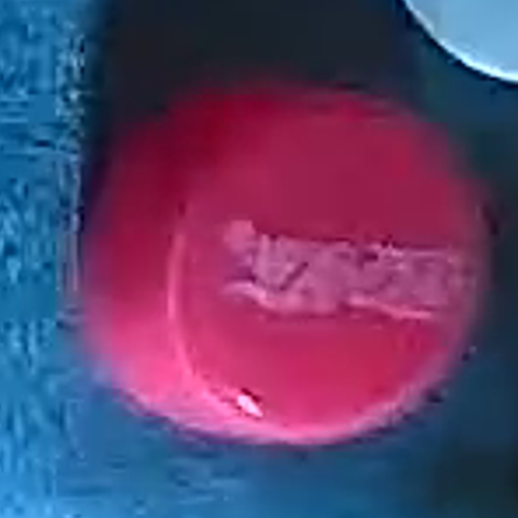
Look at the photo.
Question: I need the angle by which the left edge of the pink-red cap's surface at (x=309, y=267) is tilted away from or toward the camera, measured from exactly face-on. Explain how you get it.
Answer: Normal (right, down, forward): [0.44, 0.04, -0.90]
Result: 27 degrees toward

